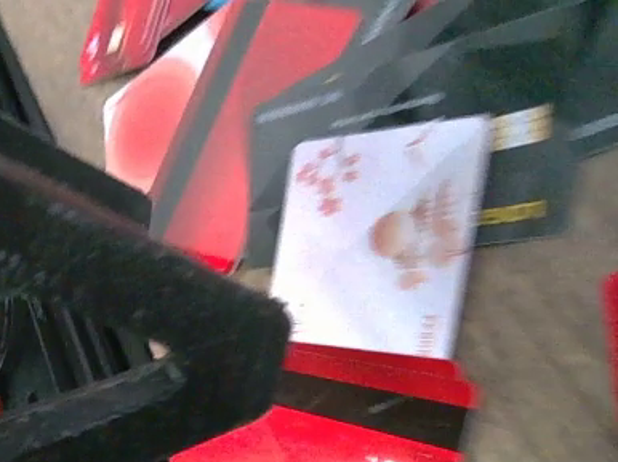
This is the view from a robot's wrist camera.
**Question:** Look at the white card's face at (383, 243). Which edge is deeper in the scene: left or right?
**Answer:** the left edge

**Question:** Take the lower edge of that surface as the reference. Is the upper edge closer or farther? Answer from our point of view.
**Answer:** farther

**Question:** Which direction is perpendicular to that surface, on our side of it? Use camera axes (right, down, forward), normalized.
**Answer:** [-0.47, -0.28, -0.84]

